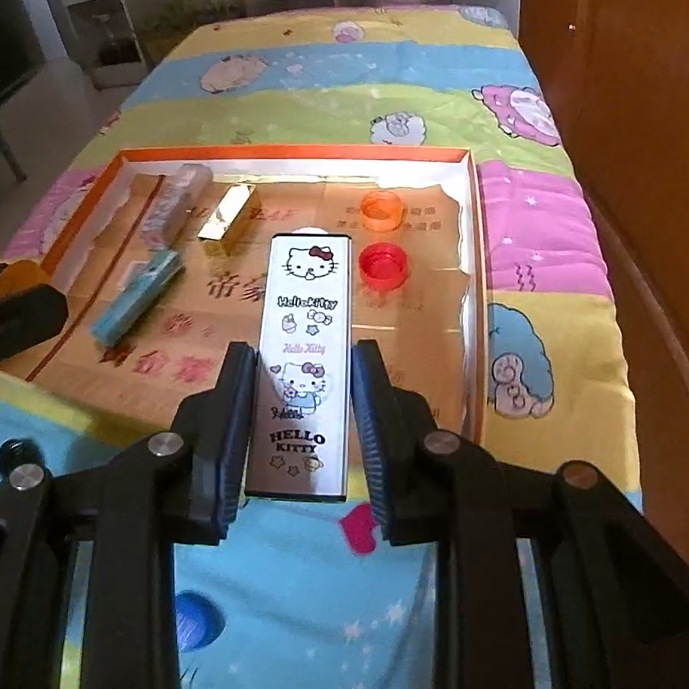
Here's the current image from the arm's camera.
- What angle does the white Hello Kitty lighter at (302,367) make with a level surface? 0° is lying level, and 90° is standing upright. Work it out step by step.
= Ends: lower (296,499); upper (308,233)
Axis, upper to lower (right, down, forward): (0.00, 0.93, -0.37)
Up: (-0.08, -0.50, -0.86)
Result: 9°
